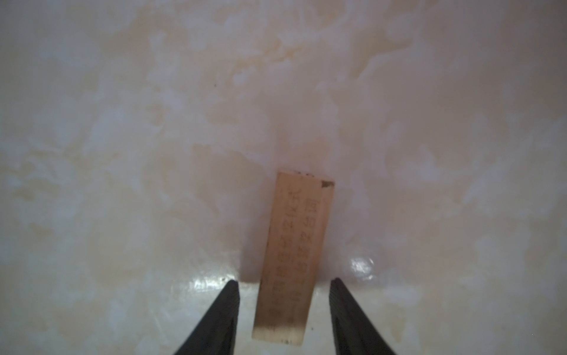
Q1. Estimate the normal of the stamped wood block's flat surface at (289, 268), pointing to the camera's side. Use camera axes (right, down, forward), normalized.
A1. [0.00, 0.17, -0.99]

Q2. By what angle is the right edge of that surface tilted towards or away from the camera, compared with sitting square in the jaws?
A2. 0 degrees

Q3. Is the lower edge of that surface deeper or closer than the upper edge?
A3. deeper

